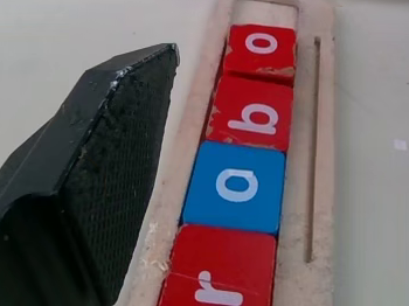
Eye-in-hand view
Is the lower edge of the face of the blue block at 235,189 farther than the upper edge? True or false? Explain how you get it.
Normal (right, down, forward): [0.00, -0.53, -0.85]
Result: False

